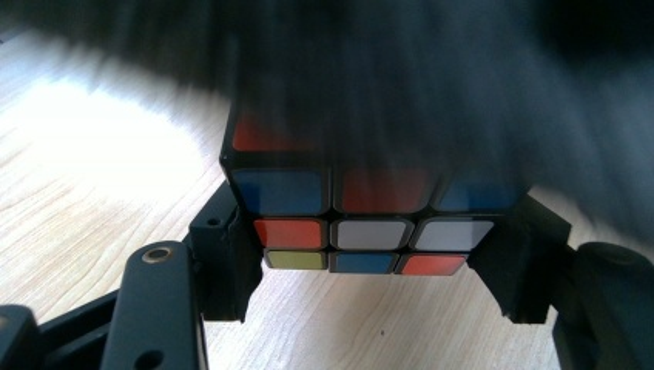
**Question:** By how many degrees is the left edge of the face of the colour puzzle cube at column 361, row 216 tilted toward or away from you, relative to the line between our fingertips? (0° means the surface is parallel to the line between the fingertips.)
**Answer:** 1° away

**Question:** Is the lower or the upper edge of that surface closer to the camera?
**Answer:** upper

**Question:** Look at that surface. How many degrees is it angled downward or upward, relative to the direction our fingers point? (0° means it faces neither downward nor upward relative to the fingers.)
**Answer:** 28° down

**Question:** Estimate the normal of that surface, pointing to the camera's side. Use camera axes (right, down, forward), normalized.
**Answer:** [-0.02, 0.72, -0.70]

